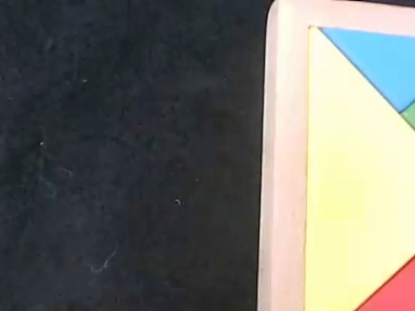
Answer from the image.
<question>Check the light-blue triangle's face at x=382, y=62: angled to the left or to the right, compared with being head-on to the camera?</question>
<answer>to the right</answer>
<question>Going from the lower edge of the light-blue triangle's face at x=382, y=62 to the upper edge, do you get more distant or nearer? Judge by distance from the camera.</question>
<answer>more distant</answer>
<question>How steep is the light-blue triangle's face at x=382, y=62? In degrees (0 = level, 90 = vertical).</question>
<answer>1°</answer>
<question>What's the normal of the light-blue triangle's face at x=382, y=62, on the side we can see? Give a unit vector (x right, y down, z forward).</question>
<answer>(0.29, -0.30, -0.91)</answer>
